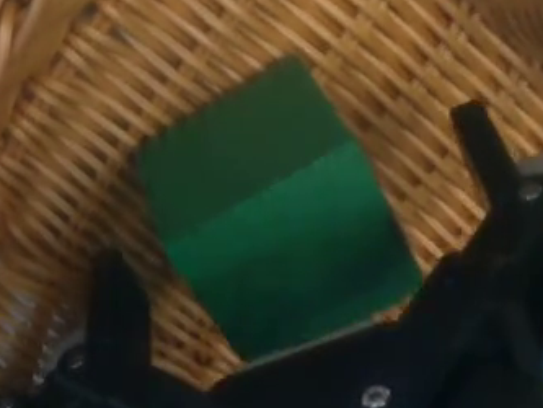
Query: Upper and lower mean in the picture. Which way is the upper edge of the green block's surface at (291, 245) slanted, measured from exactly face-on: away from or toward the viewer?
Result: Toward
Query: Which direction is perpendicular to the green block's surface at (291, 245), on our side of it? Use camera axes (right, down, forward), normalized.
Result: (0.12, 0.47, -0.88)
